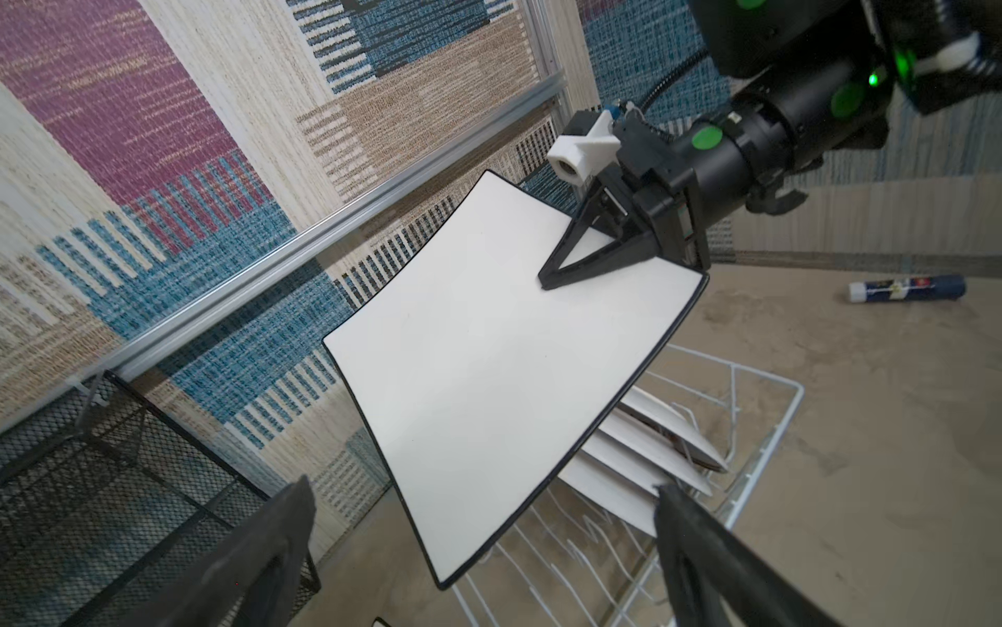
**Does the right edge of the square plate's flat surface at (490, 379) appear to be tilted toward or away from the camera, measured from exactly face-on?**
Toward the camera

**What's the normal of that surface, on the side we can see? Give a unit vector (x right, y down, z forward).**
(-0.38, -0.49, -0.79)

